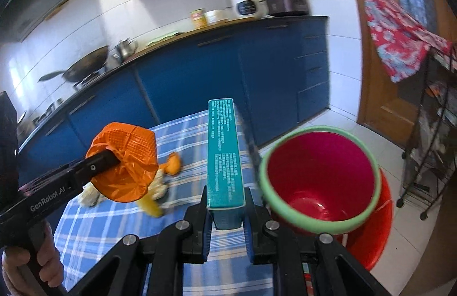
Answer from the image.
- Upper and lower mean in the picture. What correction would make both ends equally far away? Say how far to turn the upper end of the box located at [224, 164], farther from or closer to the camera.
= turn it closer to the camera by 36°
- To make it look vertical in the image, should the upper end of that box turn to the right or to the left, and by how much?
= turn it right by 3°
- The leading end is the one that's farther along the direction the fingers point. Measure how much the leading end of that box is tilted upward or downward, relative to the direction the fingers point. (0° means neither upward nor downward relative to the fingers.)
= up by 38°
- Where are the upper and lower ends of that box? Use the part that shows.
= [220, 98] and [228, 229]
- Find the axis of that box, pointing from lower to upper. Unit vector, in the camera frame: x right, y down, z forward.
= [-0.06, -0.80, 0.59]
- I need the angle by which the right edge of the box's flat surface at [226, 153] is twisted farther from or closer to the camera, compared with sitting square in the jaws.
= closer by 3°
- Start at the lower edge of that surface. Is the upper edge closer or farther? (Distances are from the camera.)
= farther
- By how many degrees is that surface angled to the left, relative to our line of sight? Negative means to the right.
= 4
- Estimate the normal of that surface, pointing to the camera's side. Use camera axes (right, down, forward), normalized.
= [-0.05, -0.61, -0.79]
